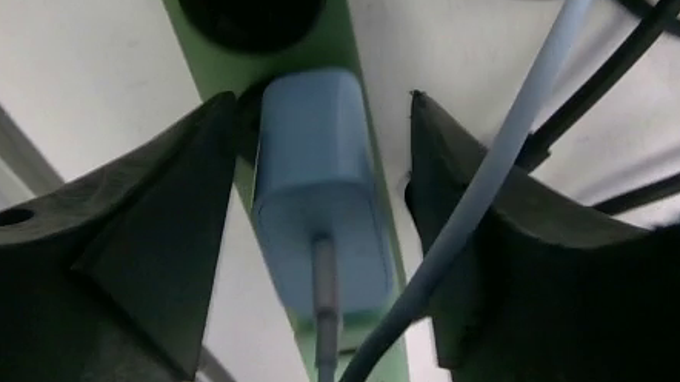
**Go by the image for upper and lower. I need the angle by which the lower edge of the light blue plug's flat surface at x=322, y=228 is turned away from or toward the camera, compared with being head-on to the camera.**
44° away.

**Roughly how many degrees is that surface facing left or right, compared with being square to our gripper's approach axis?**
9° right.

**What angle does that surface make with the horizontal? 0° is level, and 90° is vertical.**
5°.

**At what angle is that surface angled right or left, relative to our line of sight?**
8° right.

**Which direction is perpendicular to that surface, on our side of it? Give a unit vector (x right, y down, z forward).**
x=0.12, y=0.64, z=-0.76

